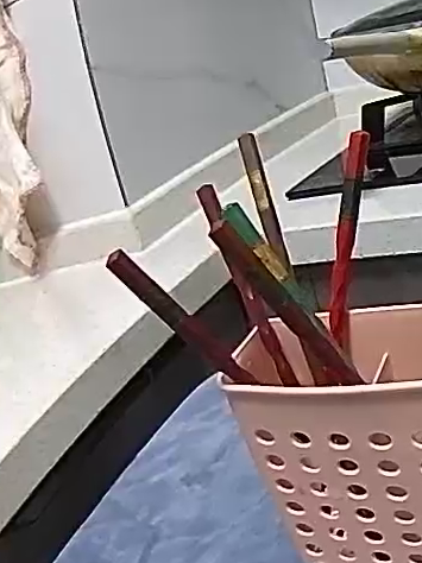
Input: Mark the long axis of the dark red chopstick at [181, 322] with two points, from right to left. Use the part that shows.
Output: [255, 390] and [110, 253]
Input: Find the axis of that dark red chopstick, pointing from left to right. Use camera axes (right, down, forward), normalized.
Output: x=0.65, y=0.64, z=0.40
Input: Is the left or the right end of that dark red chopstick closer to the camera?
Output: the left end
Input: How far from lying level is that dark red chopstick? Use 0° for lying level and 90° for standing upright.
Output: 66 deg
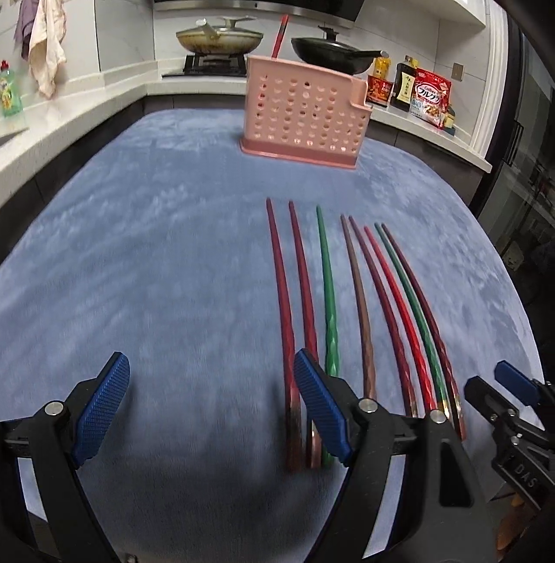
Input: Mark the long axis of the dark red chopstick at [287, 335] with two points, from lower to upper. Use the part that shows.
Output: [293, 471] and [268, 198]
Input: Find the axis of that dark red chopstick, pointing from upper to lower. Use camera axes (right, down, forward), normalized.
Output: x=0.10, y=0.77, z=-0.63
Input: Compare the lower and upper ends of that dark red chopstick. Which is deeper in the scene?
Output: the upper end
